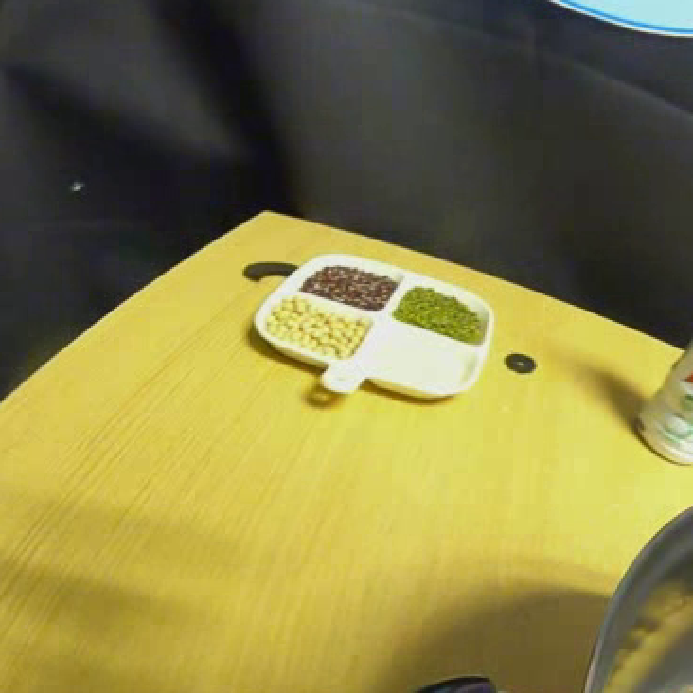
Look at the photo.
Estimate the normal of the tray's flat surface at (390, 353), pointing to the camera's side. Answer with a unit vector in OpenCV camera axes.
[0.20, -0.80, -0.57]
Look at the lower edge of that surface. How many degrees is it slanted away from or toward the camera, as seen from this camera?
54 degrees toward the camera
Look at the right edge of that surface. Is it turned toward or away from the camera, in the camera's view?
away from the camera
